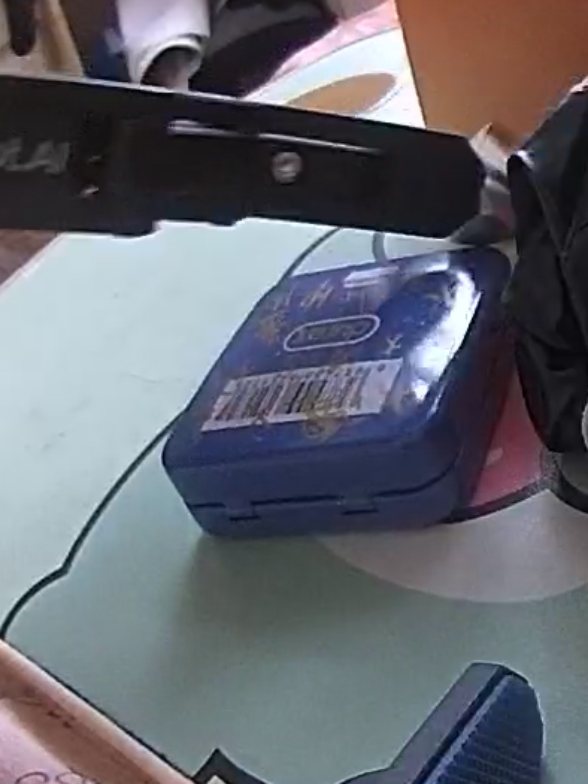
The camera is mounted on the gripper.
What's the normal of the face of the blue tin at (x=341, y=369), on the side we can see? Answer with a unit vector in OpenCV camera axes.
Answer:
(-0.42, -0.75, -0.51)
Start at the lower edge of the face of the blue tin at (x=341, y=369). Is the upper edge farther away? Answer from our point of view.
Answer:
yes
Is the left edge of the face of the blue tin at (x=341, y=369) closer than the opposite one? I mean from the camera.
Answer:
no
